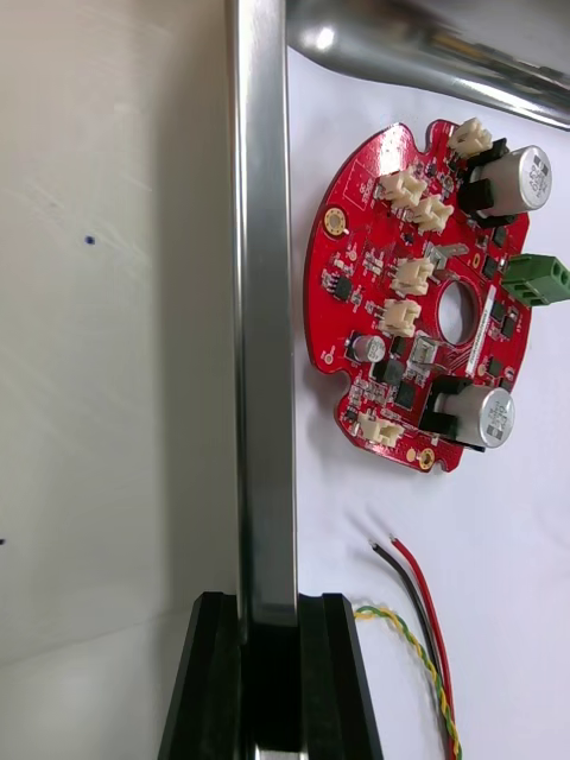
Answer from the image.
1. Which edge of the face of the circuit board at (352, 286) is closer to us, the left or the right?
The left edge
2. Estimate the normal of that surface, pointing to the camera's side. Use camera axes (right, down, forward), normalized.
(0.49, 0.07, -0.87)
